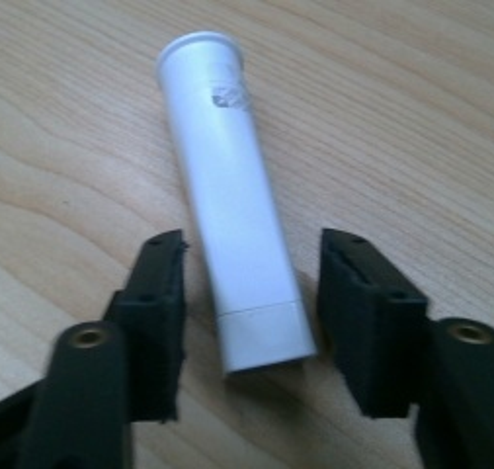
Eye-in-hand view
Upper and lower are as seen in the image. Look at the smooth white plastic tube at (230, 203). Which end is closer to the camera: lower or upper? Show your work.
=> Ends: upper (188, 34); lower (270, 364)
Axis, lower to upper (right, down, forward): [-0.23, -0.91, 0.35]
Result: The lower end.
